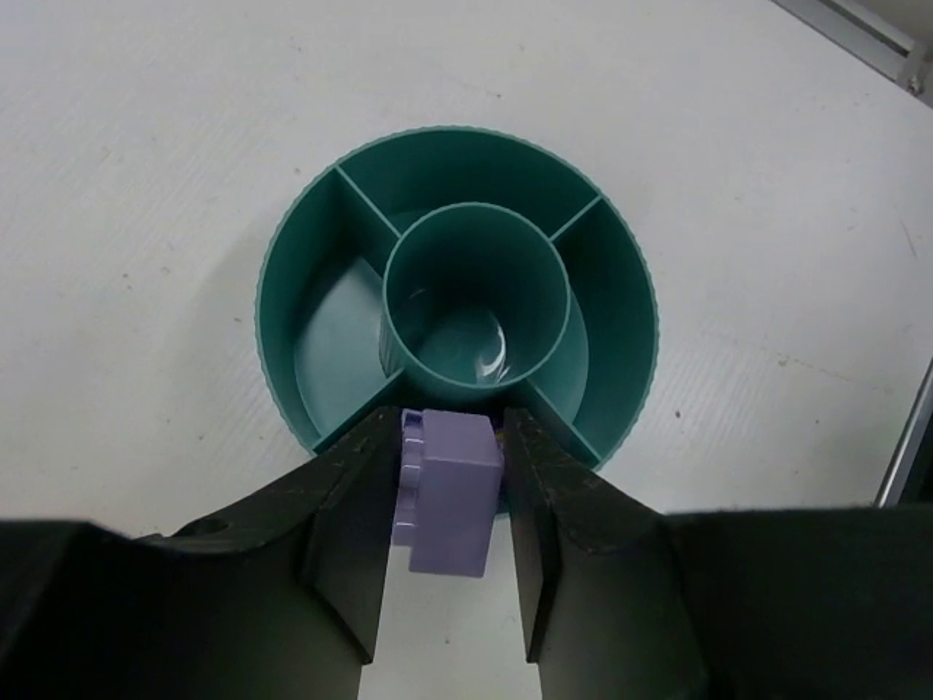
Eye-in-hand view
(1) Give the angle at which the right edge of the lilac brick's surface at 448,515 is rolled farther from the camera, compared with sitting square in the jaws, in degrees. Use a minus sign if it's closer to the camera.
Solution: 4
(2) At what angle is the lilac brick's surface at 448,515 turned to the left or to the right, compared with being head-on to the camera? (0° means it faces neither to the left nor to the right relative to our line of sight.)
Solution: 2 degrees right
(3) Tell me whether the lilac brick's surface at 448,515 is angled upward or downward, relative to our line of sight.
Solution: down
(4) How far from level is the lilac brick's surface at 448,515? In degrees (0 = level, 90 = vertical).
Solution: 28 degrees
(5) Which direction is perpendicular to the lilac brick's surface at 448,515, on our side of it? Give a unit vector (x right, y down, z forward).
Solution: [0.06, 0.28, -0.96]
